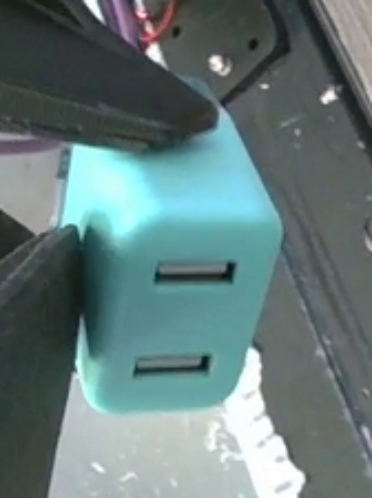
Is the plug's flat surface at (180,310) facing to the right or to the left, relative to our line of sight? Right
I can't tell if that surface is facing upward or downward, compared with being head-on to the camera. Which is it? Down
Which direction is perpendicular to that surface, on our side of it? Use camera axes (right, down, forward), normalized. (0.13, 0.59, -0.80)
